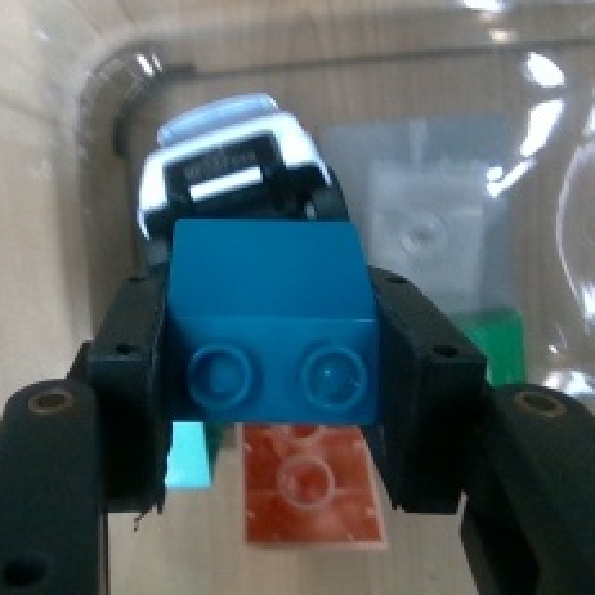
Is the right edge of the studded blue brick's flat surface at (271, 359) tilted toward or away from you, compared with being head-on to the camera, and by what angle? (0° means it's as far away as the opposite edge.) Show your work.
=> Normal (right, down, forward): x=0.18, y=0.15, z=-0.97
Result: Away from me by 8°
